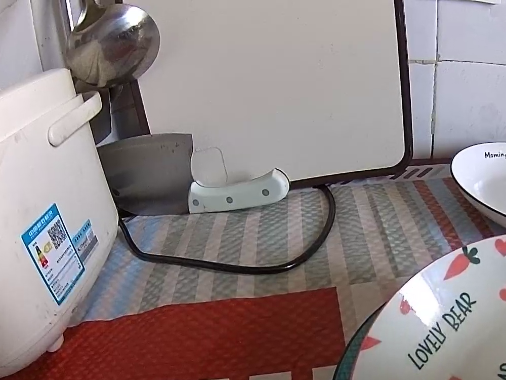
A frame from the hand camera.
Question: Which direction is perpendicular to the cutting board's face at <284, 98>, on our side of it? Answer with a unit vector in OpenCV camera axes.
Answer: [-0.10, 0.35, -0.93]

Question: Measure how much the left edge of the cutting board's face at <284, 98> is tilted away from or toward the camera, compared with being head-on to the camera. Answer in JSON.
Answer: {"direction": "away", "degrees": 2}

